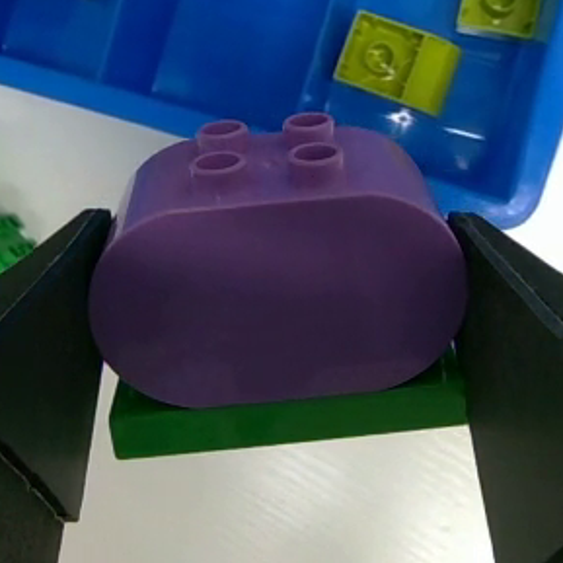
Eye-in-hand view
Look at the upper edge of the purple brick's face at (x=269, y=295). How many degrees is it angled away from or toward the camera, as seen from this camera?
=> 30 deg toward
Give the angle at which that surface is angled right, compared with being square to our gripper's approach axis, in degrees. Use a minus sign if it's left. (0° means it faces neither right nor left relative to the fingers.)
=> 2
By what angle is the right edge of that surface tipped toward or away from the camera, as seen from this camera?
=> 0 deg
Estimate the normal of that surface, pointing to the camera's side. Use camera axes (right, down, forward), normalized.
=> [0.01, 0.48, -0.88]
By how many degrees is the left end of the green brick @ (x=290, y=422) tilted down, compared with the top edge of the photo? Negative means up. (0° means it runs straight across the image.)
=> 6
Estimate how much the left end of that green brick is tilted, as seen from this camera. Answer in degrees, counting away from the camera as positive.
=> 5
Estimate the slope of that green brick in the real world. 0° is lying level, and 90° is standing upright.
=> 7 deg
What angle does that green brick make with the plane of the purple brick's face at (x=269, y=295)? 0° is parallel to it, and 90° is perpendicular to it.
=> 2 deg
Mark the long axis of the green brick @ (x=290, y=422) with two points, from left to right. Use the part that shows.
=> (x=110, y=441) and (x=466, y=402)
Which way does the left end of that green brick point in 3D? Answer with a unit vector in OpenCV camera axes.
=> [-0.99, 0.11, 0.08]
